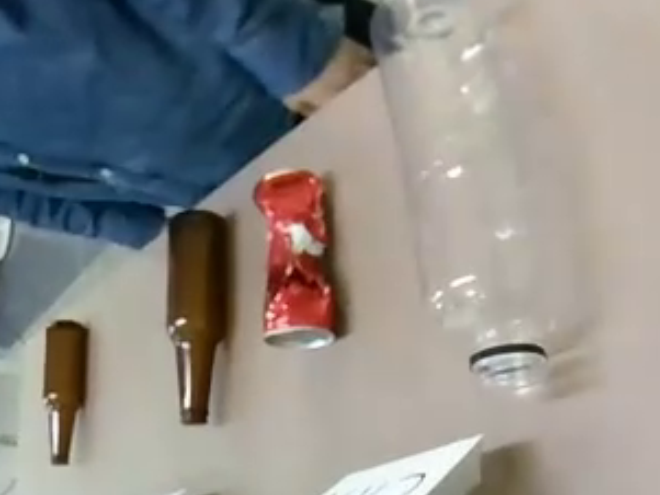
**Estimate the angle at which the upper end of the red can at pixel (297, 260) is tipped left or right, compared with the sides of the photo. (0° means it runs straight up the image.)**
3° left

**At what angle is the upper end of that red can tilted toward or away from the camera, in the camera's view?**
28° away from the camera

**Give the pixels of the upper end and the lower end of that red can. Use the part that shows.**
(292, 172) and (301, 347)

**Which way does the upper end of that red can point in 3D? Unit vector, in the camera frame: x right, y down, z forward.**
x=-0.05, y=-0.88, z=0.48

